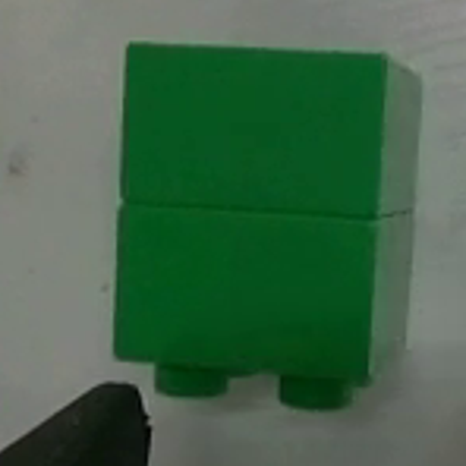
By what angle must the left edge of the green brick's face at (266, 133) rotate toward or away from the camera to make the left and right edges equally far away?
turn it 13 degrees toward the camera

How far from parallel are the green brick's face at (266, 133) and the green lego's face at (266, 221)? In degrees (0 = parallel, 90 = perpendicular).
0 degrees

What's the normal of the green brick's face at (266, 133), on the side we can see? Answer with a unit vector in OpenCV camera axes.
x=-0.24, y=0.05, z=-0.97

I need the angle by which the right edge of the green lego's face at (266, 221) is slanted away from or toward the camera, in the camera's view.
13 degrees toward

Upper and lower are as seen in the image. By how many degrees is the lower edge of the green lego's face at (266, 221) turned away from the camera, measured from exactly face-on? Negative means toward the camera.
2

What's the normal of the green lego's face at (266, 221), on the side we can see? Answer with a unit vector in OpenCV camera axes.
x=-0.24, y=0.05, z=-0.97

